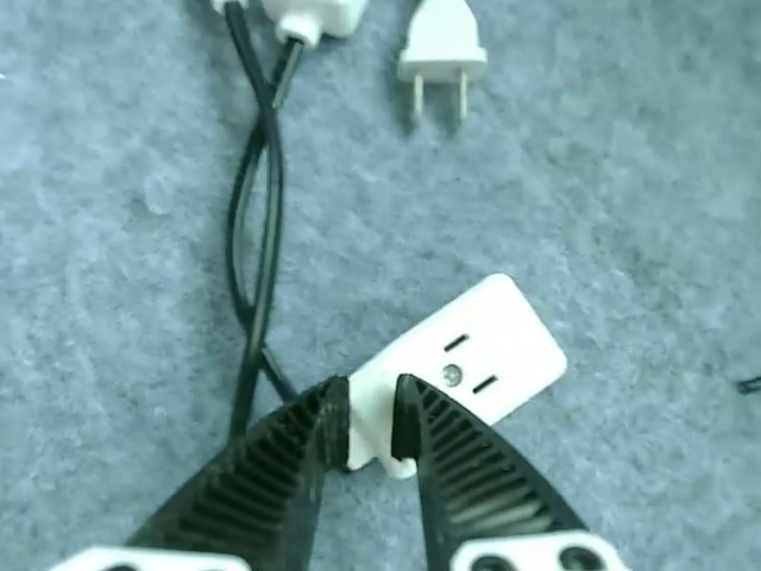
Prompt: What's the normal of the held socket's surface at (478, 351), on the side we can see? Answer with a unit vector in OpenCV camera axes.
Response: [0.05, -0.10, -0.99]

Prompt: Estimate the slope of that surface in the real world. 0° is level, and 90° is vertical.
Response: 4 deg

